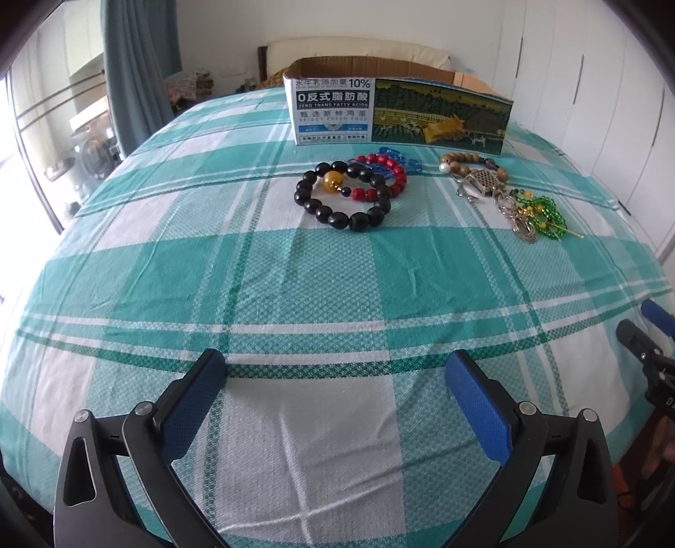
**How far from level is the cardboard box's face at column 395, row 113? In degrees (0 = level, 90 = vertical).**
89 deg.

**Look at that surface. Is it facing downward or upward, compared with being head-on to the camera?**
Down.

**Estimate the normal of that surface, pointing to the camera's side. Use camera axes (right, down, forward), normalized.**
x=0.07, y=0.78, z=-0.62

